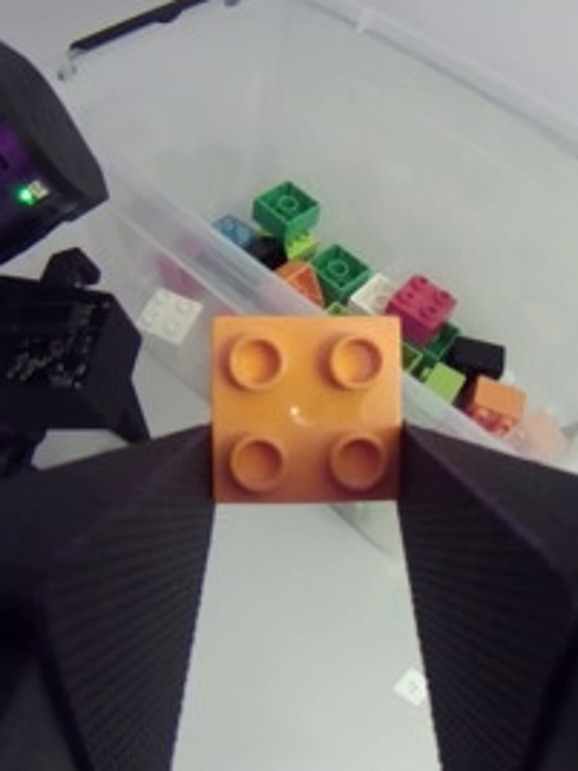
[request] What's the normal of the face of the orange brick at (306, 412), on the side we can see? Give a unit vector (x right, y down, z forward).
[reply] x=0.01, y=0.03, z=-1.00
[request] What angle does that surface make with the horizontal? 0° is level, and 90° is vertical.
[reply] 32 degrees
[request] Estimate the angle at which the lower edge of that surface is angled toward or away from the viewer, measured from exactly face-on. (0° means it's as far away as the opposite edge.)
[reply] 4 degrees away
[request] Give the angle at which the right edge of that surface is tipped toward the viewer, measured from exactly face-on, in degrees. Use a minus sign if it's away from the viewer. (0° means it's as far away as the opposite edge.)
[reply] -2
